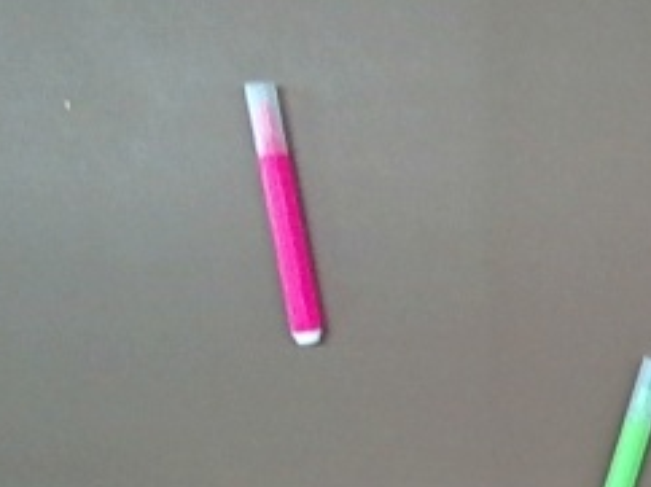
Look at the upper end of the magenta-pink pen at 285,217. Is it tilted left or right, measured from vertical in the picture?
Left
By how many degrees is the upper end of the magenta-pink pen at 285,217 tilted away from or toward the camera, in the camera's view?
3 degrees away from the camera
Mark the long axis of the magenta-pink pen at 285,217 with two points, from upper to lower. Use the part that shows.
259,81 and 310,345
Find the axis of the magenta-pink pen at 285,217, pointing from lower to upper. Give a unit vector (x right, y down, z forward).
[-0.15, -0.99, 0.03]
